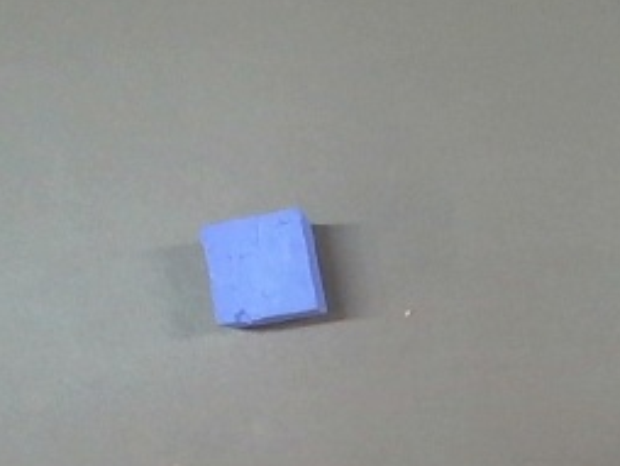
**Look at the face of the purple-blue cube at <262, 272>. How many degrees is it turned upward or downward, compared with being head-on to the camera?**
6 deg up.

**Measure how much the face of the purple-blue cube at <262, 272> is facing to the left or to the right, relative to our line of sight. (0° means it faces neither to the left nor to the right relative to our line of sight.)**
10 deg left.

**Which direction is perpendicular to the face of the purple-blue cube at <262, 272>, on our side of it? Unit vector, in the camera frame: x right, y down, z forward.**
(-0.13, -0.14, -0.98)

